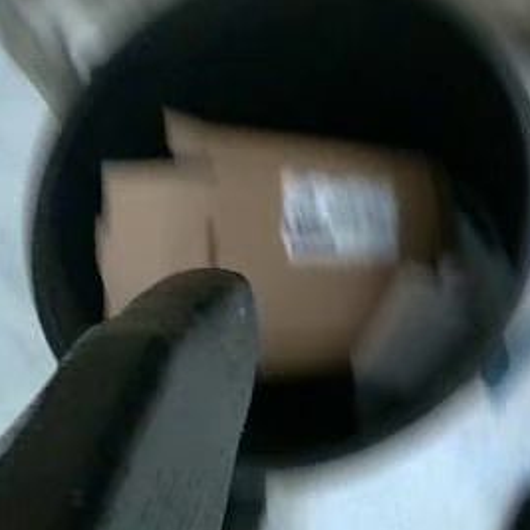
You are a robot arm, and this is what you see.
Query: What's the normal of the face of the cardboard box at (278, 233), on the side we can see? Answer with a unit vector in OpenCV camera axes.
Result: x=0.43, y=0.04, z=-0.90
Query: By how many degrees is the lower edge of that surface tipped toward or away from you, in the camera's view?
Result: away by 1 degree
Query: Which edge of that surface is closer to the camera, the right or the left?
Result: left
